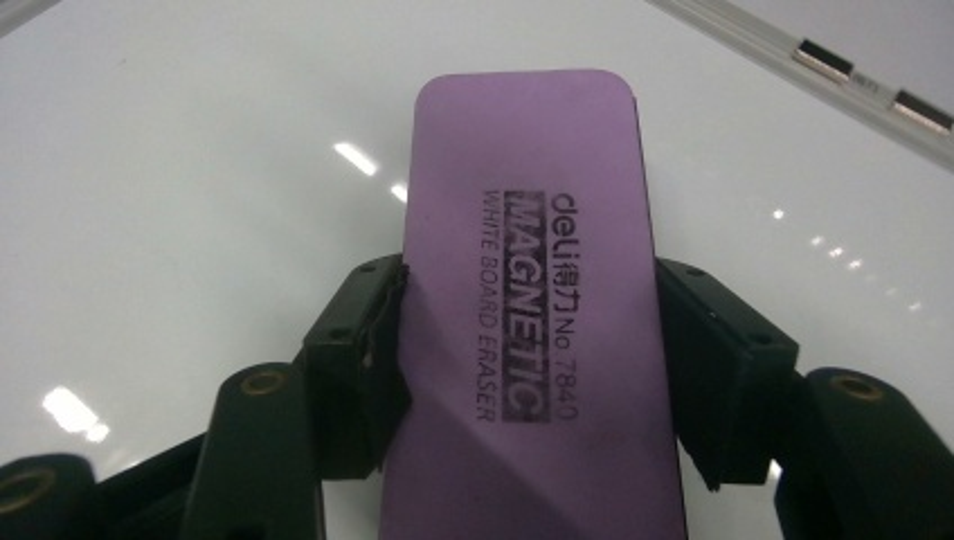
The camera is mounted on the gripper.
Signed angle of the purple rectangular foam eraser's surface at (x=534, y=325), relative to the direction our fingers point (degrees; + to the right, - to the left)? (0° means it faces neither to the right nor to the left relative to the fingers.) -7
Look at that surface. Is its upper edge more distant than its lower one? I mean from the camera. yes
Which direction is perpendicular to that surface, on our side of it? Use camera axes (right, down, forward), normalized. x=-0.09, y=-0.32, z=-0.94
